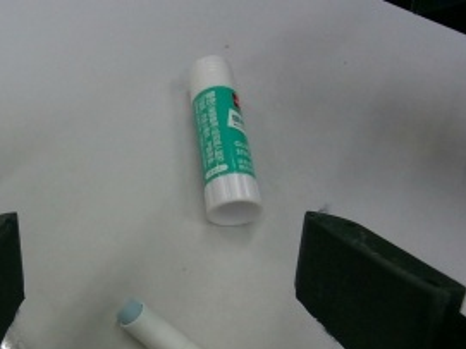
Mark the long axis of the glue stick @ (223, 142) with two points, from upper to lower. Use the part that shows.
(207, 56) and (238, 224)
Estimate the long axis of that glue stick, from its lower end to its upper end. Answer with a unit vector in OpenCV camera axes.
x=-0.16, y=-0.82, z=0.55
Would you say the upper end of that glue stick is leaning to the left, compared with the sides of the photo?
yes
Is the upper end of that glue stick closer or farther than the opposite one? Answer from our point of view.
farther
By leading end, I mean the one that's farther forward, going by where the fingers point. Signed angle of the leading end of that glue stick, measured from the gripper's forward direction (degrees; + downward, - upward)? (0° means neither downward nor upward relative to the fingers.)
-43
